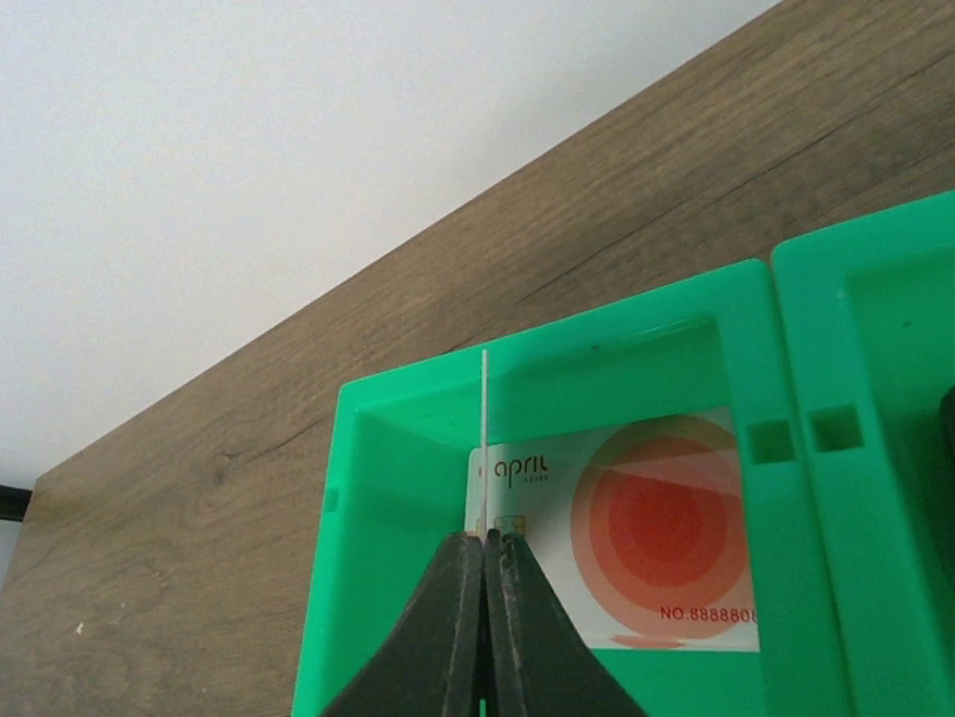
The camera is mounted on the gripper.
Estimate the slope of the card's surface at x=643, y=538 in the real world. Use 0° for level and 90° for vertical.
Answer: 1 degree
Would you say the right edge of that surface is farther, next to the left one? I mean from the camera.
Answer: Nope
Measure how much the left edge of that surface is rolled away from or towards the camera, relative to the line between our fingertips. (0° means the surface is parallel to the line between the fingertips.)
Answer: Away by 39 degrees
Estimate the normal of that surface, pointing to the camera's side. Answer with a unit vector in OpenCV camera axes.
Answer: (-0.63, -0.33, -0.70)
